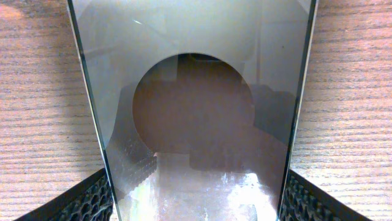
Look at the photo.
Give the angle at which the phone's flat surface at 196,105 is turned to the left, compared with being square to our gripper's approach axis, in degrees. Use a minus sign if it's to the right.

-1

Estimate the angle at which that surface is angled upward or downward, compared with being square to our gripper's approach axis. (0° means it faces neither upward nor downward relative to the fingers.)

8 degrees upward.

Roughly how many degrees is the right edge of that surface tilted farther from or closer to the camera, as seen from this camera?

1 degree farther from the camera.

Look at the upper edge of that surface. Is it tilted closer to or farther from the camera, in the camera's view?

Closer to the camera.

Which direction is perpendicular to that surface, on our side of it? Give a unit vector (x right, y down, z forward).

x=0.01, y=0.32, z=-0.95

